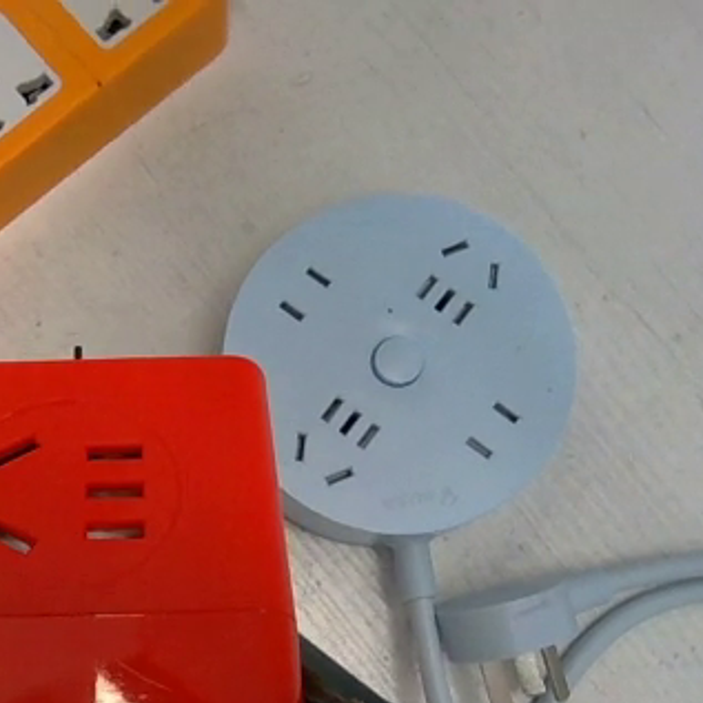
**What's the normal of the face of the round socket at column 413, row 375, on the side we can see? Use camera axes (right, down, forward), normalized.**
[0.19, -0.31, -0.93]

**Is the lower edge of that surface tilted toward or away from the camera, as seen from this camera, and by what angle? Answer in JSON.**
{"direction": "toward", "degrees": 17}

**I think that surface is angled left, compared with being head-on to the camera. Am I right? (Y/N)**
N

